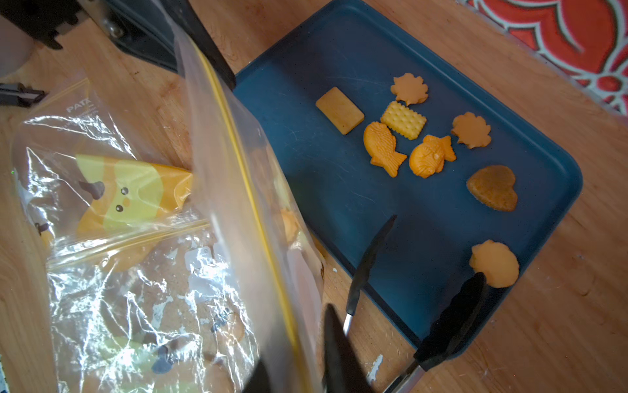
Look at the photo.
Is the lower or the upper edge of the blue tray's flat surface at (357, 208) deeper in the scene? upper
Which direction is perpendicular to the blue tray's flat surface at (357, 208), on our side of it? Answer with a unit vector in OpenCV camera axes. (0.00, -0.27, -0.96)
